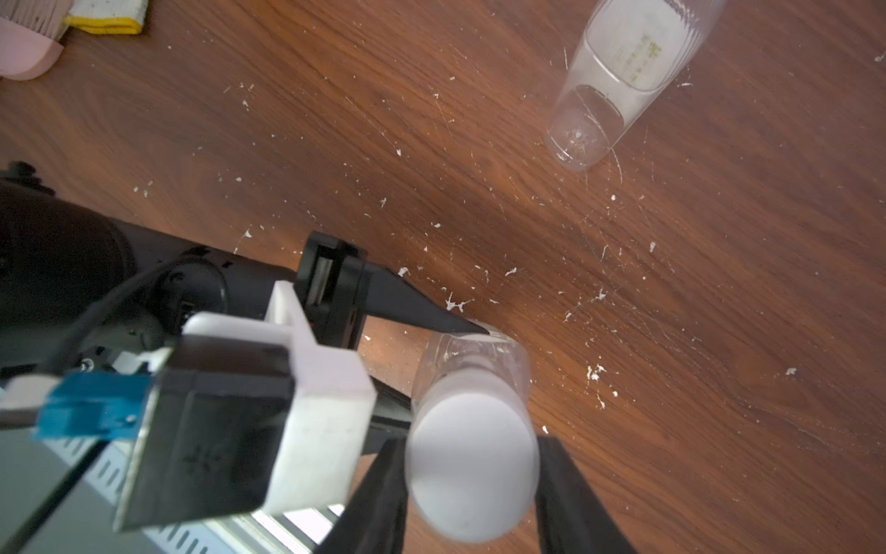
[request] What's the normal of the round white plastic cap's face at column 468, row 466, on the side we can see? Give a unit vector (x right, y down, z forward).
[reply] [-0.06, -0.06, -1.00]
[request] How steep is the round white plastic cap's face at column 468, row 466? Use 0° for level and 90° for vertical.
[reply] 4 deg
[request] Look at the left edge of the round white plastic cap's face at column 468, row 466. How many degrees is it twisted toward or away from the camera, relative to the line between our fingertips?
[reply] 0 deg
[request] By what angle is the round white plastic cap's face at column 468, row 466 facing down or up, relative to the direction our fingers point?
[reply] 29 deg up
